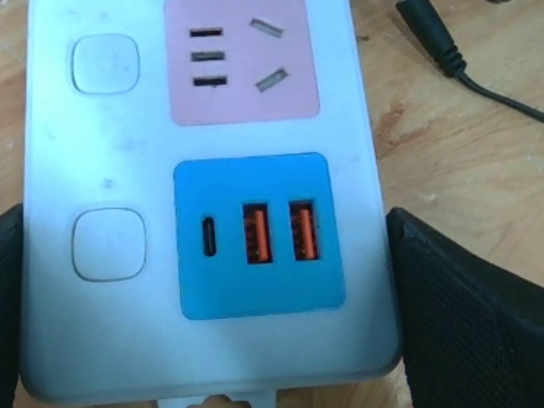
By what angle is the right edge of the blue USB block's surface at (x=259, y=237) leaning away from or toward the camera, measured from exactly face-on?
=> 5 deg away from the camera.
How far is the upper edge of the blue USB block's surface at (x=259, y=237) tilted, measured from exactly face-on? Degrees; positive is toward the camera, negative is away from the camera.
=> -11
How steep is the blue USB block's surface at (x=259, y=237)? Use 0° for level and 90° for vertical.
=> 1 deg.
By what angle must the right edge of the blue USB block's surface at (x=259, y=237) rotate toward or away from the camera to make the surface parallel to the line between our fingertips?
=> Turn it 2 deg toward the camera.
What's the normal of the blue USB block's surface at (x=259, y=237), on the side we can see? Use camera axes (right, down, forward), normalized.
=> (0.11, -0.23, -0.97)
